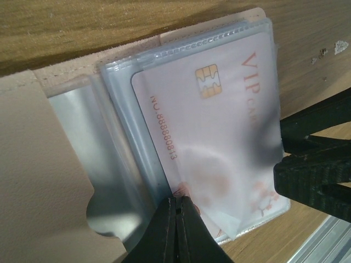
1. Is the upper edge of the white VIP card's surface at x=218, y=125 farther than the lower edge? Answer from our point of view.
No
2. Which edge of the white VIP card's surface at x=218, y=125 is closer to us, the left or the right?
Left
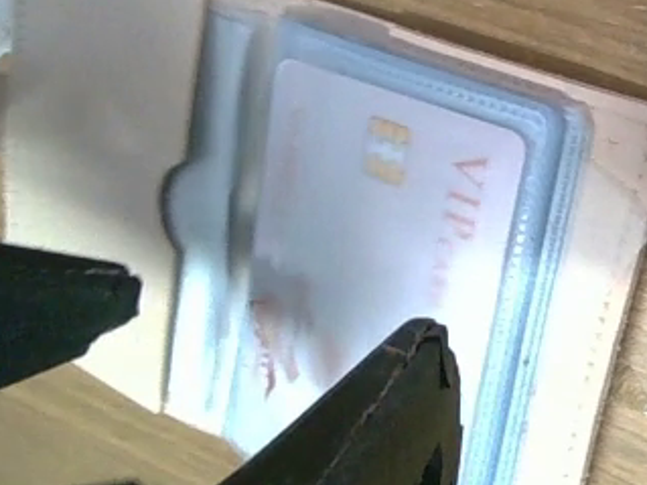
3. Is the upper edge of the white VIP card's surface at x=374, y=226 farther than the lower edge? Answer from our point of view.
No
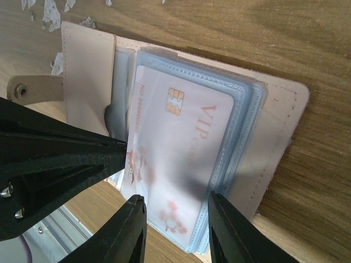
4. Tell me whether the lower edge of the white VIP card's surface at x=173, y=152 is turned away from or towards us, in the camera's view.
Away
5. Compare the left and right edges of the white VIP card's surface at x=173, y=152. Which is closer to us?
Right
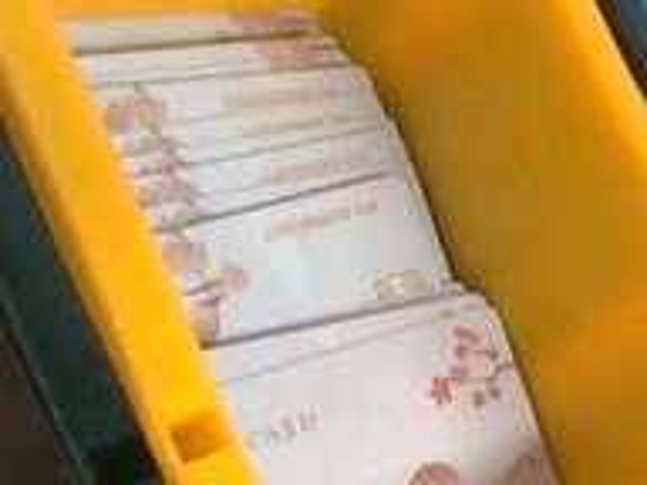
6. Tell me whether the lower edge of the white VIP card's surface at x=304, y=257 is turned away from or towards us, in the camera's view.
Towards
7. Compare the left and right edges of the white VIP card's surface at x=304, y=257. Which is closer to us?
Left
